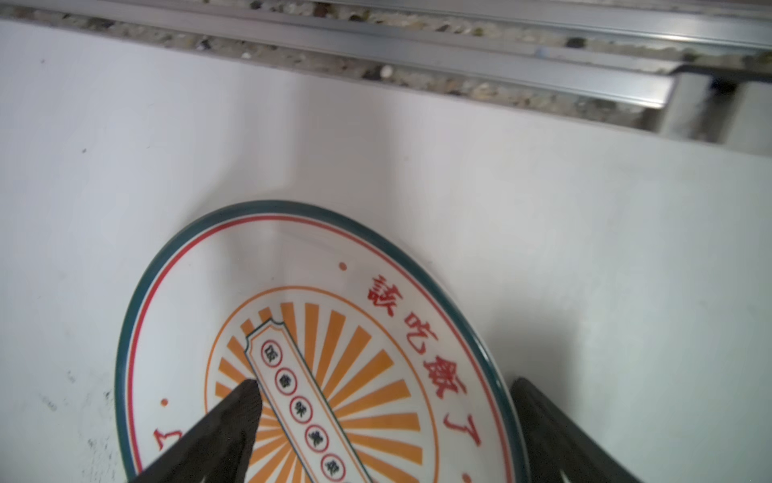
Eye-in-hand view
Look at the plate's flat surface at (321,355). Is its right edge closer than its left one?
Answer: yes
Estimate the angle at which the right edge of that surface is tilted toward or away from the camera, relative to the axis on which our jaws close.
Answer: 18° toward the camera
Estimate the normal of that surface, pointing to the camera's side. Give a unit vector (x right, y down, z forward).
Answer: (-0.30, 0.04, -0.95)
